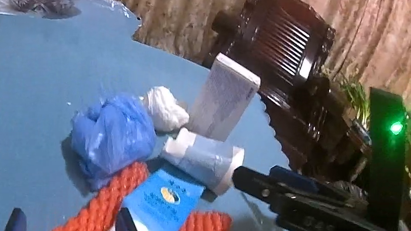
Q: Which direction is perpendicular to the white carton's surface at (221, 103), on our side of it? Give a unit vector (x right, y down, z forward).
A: (-0.25, 0.42, -0.87)
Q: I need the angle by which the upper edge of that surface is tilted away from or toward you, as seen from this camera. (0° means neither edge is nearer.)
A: 23° toward
